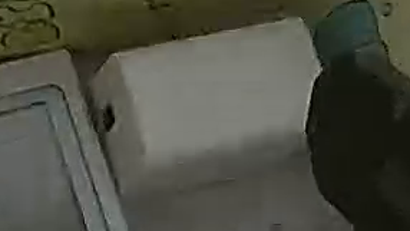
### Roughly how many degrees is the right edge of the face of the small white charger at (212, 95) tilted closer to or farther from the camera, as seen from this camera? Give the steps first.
Normal (right, down, forward): (0.35, -0.22, -0.91)
Result: farther by 22°

